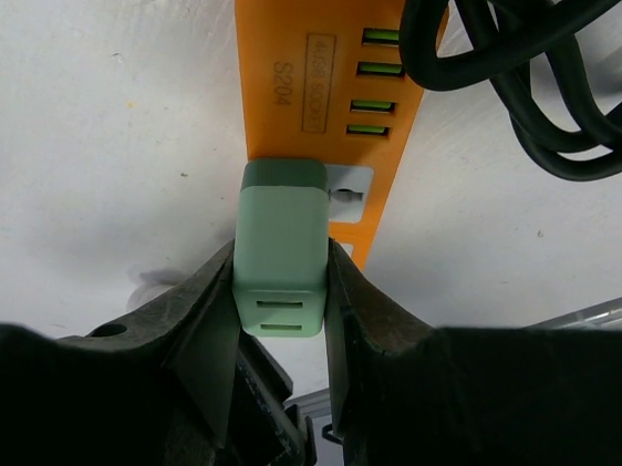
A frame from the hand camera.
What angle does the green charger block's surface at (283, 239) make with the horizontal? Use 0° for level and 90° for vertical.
73°
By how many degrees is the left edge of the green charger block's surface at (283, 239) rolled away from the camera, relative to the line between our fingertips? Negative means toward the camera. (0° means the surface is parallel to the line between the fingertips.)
0
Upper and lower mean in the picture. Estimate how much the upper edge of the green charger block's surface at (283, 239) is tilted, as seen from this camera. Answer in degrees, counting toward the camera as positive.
-13
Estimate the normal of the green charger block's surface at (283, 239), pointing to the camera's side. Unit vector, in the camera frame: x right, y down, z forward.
x=0.01, y=-0.24, z=-0.97
